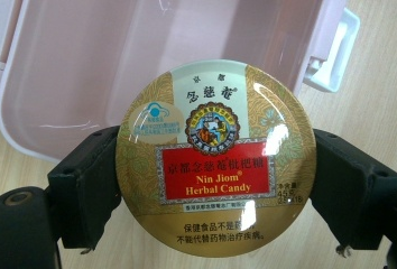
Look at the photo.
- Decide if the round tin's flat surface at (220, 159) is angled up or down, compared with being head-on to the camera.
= Down.
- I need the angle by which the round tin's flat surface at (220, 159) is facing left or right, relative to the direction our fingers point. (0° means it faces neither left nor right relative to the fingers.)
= Left by 2°.
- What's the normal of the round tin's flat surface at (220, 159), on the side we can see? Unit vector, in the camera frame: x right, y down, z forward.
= x=0.01, y=0.08, z=-1.00
